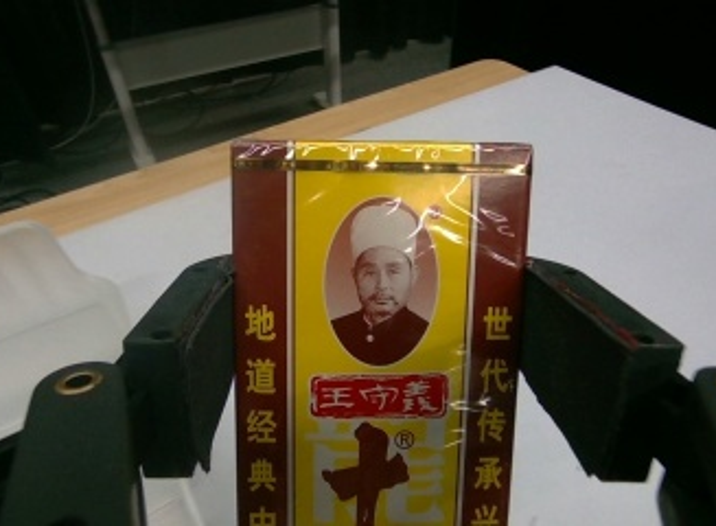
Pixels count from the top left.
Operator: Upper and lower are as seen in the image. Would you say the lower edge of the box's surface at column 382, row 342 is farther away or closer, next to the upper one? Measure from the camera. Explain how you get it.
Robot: Normal (right, down, forward): (0.09, 0.19, -0.98)
Result: farther away
